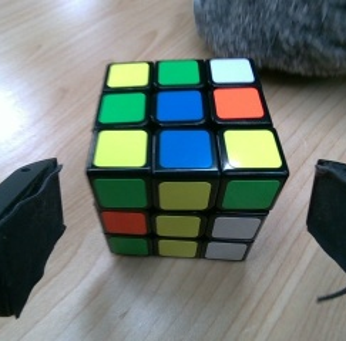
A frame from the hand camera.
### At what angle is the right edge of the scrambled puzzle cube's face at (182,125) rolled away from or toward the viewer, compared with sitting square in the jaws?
Toward the viewer by 3°

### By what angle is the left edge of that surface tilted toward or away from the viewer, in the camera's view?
Toward the viewer by 1°

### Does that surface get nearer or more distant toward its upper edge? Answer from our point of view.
More distant

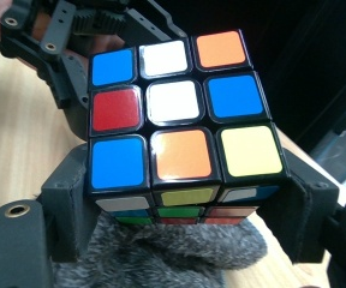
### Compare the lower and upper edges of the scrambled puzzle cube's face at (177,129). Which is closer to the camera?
The lower edge

